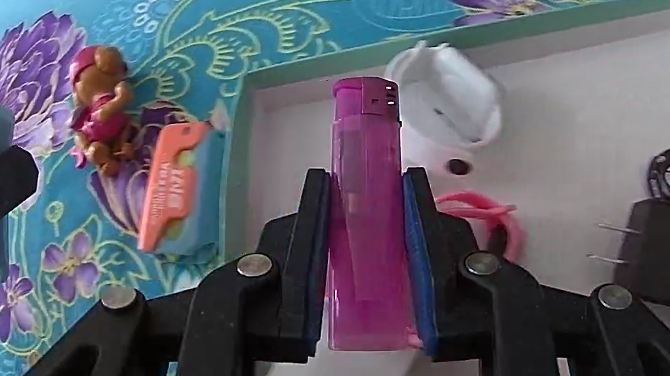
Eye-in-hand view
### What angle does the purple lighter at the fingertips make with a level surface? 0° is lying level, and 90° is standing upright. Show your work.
Ends: upper 361,77; lower 373,350
Axis, lower to upper (right, down, forward): [-0.02, -0.97, 0.22]
Up: [-0.20, -0.37, -0.91]
Result: 10°

